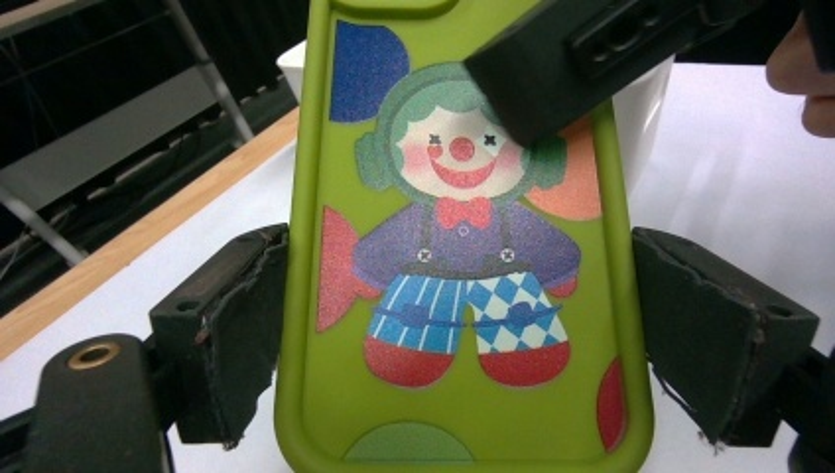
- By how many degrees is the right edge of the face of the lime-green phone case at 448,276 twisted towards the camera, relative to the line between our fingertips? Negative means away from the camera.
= -1
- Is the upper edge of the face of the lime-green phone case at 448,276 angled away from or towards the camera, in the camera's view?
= away
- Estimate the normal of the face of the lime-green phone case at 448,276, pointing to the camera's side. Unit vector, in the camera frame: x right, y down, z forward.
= [0.02, -0.25, -0.97]
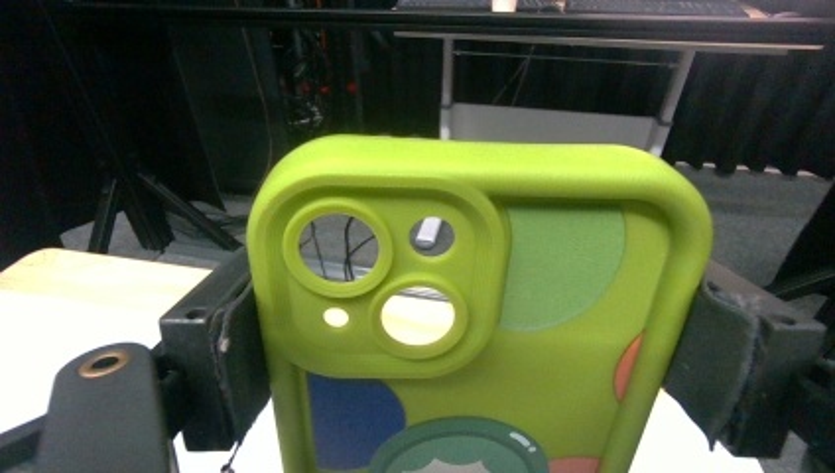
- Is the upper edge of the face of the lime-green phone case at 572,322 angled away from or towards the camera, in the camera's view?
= towards
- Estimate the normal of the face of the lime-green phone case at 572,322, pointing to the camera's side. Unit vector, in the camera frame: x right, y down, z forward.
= [0.02, 0.37, -0.93]
